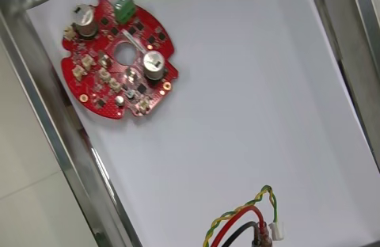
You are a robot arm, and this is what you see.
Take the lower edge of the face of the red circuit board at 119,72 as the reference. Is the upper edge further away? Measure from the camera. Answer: yep
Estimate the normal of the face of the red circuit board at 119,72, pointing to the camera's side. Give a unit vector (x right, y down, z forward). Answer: (0.08, -0.32, -0.94)
